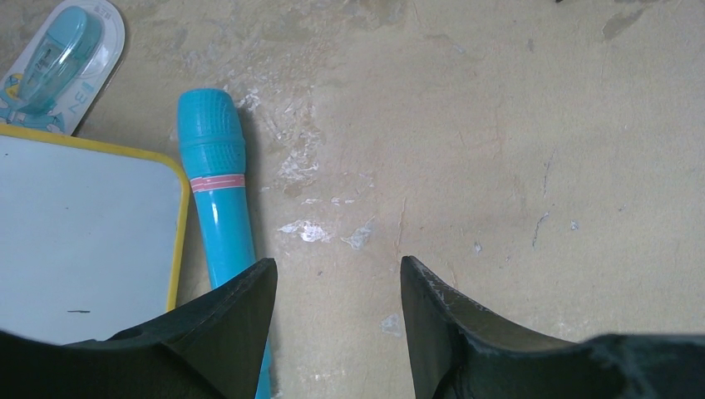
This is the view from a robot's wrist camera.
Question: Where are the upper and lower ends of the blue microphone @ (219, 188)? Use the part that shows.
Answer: (202, 89) and (235, 283)

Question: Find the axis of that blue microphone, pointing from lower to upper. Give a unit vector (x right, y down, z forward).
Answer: [-0.15, -0.99, -0.05]

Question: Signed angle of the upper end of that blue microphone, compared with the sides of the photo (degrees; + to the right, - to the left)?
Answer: -10

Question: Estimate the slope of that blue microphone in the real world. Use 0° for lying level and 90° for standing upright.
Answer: 6 deg.

